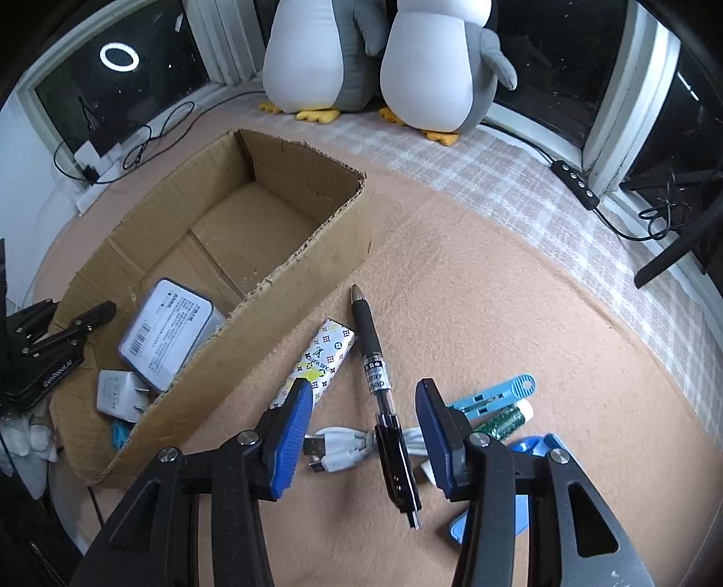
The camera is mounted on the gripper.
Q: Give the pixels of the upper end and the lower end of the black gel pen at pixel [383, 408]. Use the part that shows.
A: [356, 284] and [411, 530]
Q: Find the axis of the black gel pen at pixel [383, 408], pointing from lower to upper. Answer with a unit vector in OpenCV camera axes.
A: [-0.18, -0.76, 0.63]
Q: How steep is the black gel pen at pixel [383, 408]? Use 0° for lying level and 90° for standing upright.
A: 11°
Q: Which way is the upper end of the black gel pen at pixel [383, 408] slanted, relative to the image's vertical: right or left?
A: left
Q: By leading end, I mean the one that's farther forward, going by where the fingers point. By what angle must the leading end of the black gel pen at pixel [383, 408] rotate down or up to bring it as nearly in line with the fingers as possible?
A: turn it down by 40°
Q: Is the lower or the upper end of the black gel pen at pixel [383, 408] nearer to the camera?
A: the lower end
